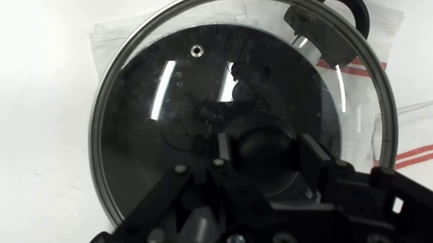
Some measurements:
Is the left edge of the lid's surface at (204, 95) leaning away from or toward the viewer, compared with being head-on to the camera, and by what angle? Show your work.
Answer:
Normal (right, down, forward): x=0.06, y=0.07, z=-1.00
Result: toward by 1°
